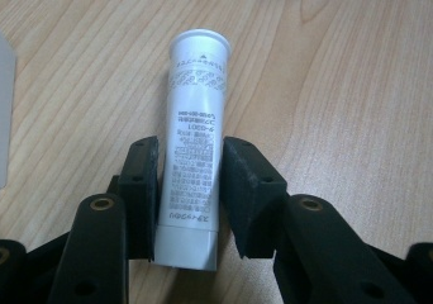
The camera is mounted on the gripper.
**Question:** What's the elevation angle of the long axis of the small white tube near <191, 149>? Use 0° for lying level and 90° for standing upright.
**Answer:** 10°

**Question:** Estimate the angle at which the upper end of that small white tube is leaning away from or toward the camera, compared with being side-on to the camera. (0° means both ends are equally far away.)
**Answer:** Away by 17°

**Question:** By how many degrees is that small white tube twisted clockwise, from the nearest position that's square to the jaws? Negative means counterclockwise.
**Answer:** 4

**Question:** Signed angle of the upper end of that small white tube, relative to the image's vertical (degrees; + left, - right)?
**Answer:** -2

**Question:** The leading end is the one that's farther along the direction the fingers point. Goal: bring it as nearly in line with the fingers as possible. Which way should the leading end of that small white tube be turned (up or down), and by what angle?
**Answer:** Turn it down by 58°

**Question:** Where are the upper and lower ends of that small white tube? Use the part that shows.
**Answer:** <195, 29> and <186, 268>

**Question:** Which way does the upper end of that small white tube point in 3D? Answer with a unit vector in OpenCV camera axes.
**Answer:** (0.02, -0.97, 0.24)

